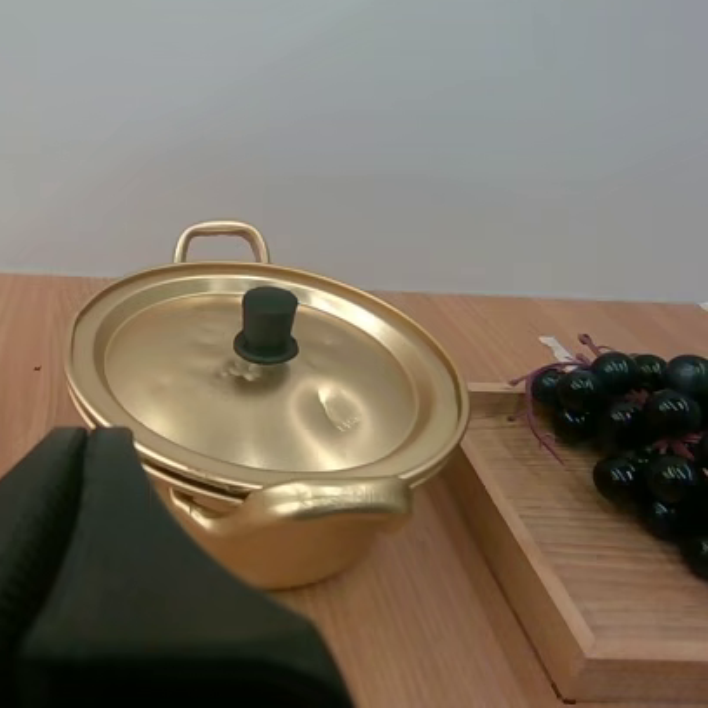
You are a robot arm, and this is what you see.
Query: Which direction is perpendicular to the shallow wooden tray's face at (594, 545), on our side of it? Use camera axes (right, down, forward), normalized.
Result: (0.21, -0.83, -0.52)
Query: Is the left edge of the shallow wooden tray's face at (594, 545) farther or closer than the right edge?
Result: closer
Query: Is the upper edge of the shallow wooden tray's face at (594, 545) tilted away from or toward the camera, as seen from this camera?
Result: away from the camera
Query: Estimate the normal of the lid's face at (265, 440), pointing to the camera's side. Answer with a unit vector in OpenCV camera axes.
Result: (0.22, -0.83, -0.52)
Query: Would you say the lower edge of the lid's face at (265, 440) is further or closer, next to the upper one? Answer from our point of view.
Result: closer
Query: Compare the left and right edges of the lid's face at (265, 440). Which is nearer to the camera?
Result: the left edge
